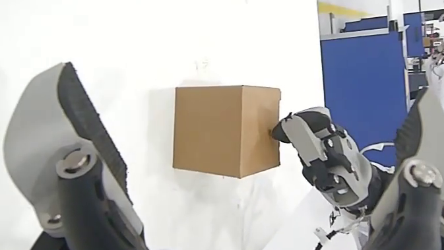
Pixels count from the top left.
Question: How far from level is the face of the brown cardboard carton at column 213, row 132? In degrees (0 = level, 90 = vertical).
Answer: 90 degrees

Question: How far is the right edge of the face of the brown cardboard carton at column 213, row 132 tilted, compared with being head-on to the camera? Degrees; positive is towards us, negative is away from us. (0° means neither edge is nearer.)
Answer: 38

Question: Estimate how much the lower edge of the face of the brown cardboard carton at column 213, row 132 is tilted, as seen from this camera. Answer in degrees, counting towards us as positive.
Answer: -4

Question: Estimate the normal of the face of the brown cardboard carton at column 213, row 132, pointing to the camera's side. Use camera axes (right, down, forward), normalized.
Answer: (-0.59, 0.03, -0.81)

